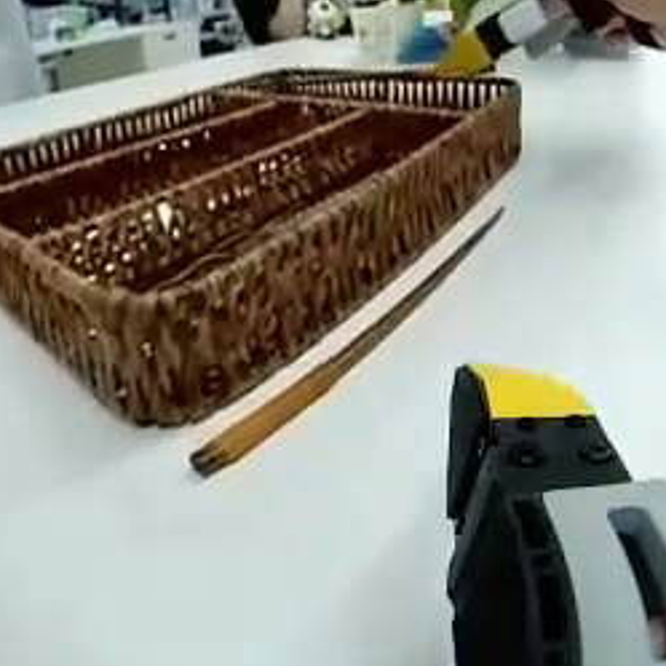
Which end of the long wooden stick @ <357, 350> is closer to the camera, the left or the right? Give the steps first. Ends: left <194, 469>; right <503, 209>
Axis, right to left (right, down, forward): x=-0.60, y=0.46, z=-0.66
Result: The left end
